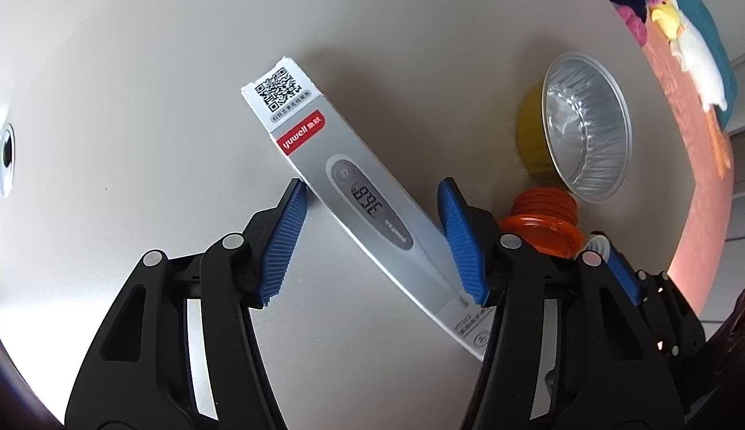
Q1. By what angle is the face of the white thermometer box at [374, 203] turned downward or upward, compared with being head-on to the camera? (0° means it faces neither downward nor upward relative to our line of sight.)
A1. Downward by 2°

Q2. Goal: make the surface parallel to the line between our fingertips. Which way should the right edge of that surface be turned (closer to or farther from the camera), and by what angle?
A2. Turn it closer to the camera by 5°

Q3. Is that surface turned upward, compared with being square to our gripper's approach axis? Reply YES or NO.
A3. YES

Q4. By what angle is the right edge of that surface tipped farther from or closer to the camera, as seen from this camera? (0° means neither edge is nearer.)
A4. Farther from the camera by 6°

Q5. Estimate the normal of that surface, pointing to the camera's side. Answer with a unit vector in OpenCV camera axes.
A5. x=0.10, y=0.08, z=-0.99

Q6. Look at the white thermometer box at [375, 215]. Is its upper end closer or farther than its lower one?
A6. Closer

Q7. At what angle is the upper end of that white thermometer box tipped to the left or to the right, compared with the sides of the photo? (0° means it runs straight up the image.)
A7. To the left by 39°

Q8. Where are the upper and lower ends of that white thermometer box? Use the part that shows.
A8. [268, 69] and [493, 348]

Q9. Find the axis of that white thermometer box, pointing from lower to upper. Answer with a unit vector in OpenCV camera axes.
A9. x=-0.61, y=-0.78, z=-0.12

